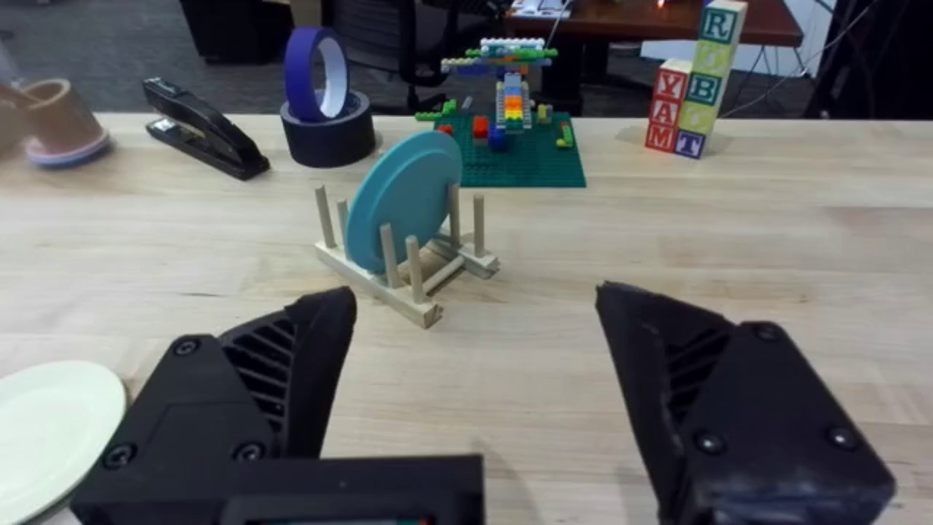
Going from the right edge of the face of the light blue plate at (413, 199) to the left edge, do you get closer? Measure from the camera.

yes

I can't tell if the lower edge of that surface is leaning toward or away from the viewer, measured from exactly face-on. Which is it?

away from the viewer

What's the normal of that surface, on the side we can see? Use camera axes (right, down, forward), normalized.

(0.74, 0.53, -0.43)

